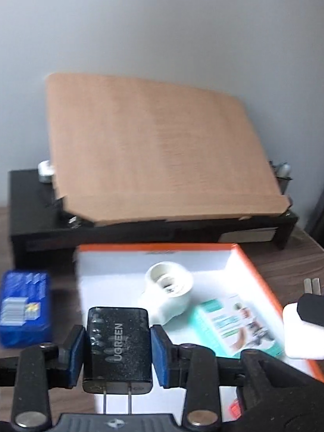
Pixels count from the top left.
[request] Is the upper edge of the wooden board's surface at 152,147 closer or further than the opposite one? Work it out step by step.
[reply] Normal (right, down, forward): [0.41, -0.39, -0.82]
Result: Further.
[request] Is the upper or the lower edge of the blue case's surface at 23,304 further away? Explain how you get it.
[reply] Normal (right, down, forward): [0.23, -0.84, -0.49]
Result: The upper edge.
